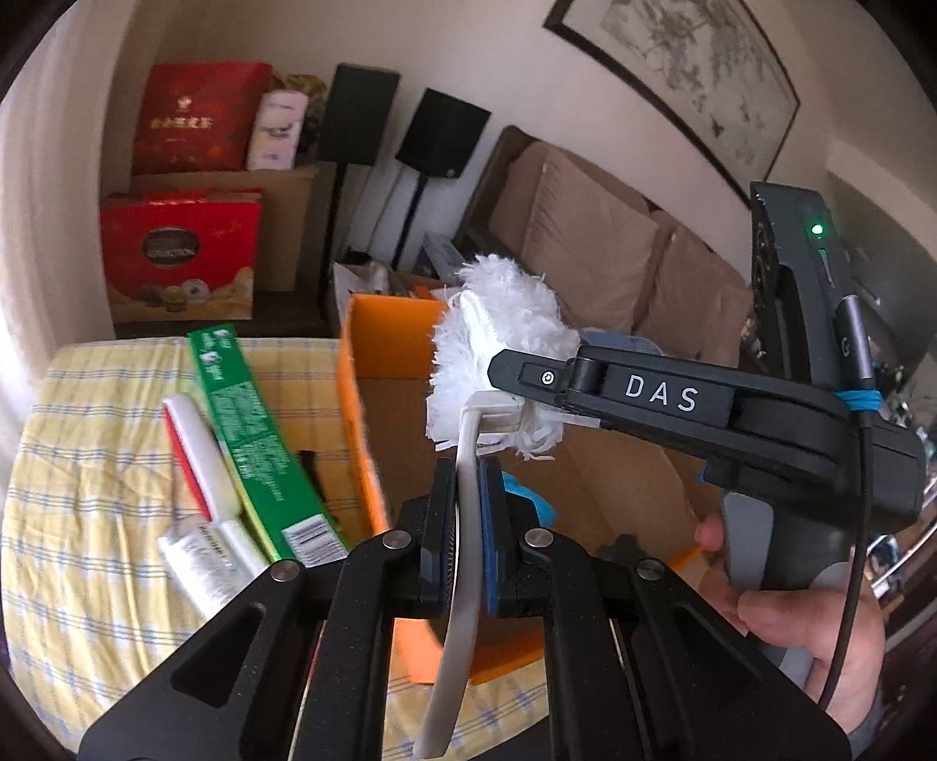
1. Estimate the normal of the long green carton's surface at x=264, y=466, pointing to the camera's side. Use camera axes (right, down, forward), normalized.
(0.35, -0.70, -0.62)
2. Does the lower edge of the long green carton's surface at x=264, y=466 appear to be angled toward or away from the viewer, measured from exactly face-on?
Toward the viewer
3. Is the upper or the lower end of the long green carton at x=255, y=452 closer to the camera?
The lower end
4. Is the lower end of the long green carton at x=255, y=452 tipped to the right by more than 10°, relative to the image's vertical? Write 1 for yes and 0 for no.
1
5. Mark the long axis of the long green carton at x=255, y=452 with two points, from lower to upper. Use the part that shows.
x=321, y=571 and x=208, y=325
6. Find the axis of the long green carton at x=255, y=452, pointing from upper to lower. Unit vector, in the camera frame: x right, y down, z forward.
(0.64, 0.66, -0.39)
